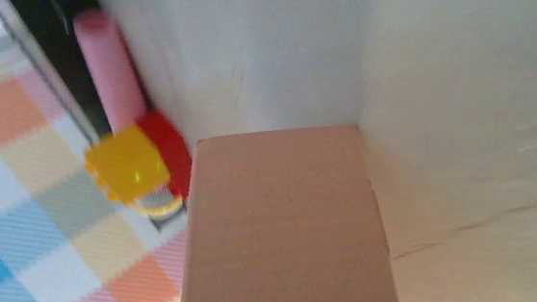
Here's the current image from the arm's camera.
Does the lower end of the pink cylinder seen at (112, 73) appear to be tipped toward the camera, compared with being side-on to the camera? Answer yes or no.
No.
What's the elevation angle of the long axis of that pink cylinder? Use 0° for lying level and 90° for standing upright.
6°.
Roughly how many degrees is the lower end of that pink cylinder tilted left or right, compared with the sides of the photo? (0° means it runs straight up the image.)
21° right.
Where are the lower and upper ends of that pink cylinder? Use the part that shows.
(133, 128) and (88, 10)
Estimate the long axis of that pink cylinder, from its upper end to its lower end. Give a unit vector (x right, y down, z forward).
(-0.02, 0.69, 0.73)
